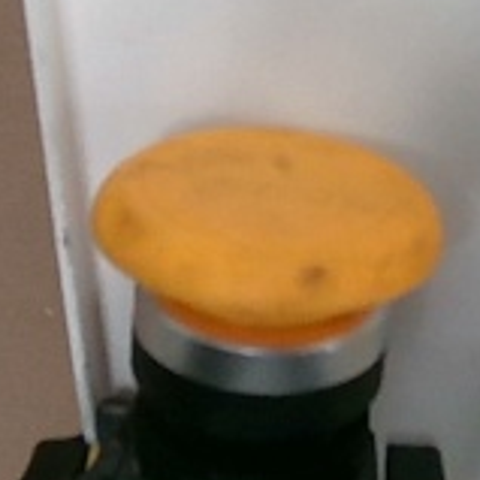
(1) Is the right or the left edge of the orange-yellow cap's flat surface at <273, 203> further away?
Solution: right
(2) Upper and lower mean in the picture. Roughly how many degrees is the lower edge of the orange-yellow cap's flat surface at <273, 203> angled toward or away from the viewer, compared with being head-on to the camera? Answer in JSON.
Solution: {"direction": "toward", "degrees": 54}
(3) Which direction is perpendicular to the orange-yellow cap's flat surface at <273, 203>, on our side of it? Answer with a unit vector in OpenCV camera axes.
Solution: [0.09, -0.79, -0.61]
